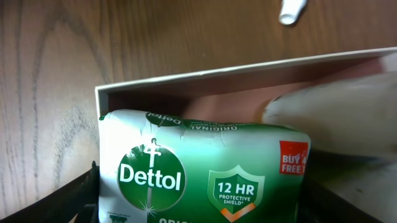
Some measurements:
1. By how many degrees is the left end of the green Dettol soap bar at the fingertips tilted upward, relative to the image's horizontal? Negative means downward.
2
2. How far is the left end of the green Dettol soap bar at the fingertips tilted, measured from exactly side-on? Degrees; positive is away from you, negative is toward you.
2
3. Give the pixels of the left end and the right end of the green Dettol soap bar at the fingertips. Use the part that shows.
(89, 170) and (313, 178)
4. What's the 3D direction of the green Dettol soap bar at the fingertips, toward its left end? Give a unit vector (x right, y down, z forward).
[-1.00, -0.02, 0.04]
